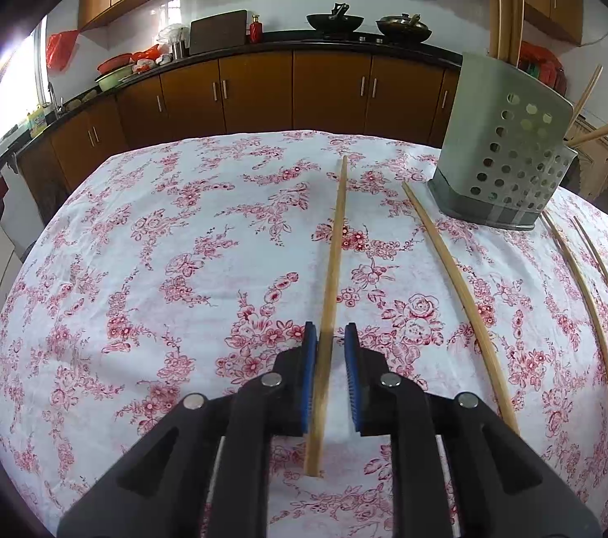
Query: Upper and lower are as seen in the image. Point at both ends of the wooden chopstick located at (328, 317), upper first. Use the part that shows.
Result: (345, 156) and (310, 476)
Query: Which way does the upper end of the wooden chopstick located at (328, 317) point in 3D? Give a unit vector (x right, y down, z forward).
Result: x=0.16, y=-0.77, z=0.62
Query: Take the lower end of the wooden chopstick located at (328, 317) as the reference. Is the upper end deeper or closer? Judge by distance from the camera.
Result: deeper
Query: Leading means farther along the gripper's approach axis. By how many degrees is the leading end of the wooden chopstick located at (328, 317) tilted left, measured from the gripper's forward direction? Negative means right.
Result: -7
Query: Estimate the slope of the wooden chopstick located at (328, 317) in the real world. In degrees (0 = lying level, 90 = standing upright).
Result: 0°
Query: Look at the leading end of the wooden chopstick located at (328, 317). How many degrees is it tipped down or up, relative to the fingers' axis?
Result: up by 36°
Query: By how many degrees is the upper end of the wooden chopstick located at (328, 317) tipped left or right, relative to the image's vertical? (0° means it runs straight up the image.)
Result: right by 6°
